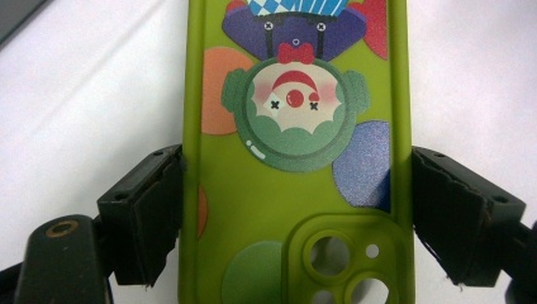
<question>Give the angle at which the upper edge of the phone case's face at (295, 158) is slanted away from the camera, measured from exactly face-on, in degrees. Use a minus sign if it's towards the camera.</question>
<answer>4</answer>
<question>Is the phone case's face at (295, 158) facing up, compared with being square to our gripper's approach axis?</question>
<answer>Yes.</answer>
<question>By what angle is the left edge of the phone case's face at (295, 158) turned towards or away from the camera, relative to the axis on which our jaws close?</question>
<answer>0 deg.</answer>
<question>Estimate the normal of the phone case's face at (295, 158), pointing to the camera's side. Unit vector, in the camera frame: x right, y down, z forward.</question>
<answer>(0.01, -0.10, -1.00)</answer>
